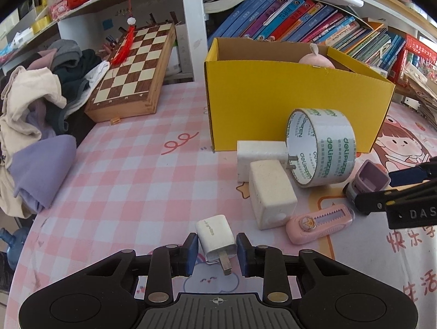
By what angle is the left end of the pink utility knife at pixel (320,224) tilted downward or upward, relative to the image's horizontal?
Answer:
20° down
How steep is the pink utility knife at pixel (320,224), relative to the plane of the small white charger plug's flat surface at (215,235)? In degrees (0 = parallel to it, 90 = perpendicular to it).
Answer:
3°
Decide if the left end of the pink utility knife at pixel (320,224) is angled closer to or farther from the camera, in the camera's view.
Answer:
Closer
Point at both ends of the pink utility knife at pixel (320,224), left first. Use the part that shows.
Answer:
(287,235) and (353,211)
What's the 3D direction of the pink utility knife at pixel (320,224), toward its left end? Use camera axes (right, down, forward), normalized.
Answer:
x=-0.97, y=0.19, z=-0.14
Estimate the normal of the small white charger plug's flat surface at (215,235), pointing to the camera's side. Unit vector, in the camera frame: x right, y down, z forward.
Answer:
x=-0.09, y=-0.70, z=-0.70
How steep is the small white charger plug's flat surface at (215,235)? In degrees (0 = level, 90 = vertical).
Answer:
2°
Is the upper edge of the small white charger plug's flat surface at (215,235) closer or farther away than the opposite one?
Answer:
Farther away
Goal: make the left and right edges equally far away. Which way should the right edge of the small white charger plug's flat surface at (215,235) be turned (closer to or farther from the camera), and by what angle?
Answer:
Turn it 6° farther from the camera
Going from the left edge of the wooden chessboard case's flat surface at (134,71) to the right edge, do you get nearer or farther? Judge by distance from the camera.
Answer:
Nearer
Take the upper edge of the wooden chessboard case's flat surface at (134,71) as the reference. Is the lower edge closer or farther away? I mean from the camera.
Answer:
Closer
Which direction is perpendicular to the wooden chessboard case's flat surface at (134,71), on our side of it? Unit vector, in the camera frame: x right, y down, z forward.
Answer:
x=-0.08, y=-0.37, z=-0.93
